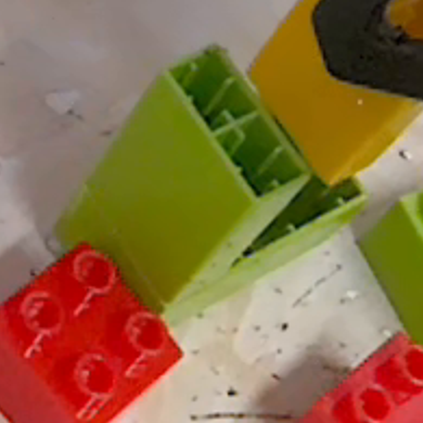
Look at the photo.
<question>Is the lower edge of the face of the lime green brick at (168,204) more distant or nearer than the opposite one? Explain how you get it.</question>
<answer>Normal (right, down, forward): [-0.56, 0.29, -0.77]
Result: more distant</answer>
